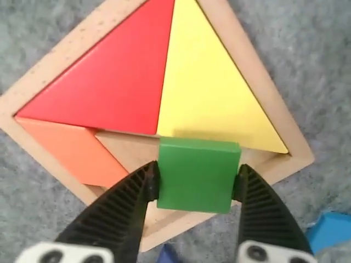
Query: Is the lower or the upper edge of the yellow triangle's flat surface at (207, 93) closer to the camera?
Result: The upper edge
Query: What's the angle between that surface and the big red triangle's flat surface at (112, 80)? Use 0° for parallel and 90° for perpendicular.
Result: 1 deg
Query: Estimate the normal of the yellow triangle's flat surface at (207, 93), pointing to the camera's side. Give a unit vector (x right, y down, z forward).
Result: [0.00, 0.41, -0.91]
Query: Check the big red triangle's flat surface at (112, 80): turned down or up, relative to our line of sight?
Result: Down
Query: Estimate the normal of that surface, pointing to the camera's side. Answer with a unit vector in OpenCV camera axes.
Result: [0.02, 0.40, -0.92]
